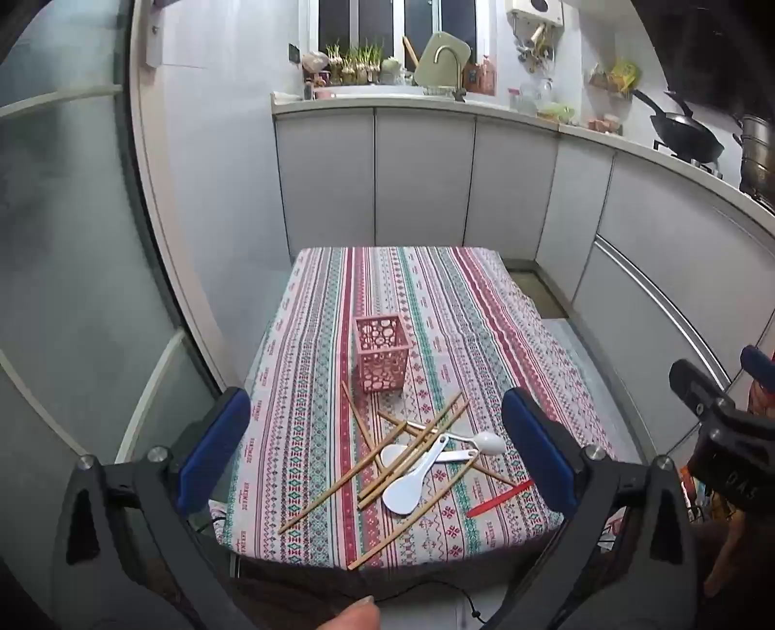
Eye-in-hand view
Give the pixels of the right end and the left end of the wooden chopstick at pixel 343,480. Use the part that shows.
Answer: 406,421 and 277,533
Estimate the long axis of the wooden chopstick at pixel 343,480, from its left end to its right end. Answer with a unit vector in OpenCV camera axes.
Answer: [0.64, -0.43, 0.64]
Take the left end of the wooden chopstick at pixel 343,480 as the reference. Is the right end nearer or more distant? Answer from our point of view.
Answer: more distant
